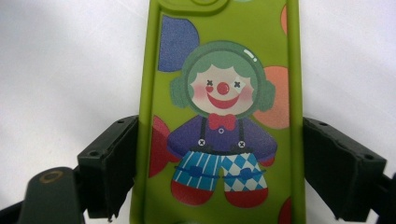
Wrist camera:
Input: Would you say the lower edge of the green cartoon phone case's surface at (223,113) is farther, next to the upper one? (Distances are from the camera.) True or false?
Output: False.
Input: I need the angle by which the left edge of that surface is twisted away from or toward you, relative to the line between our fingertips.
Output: 2° away.
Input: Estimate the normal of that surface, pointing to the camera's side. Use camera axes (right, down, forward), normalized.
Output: [-0.02, -0.16, -0.99]
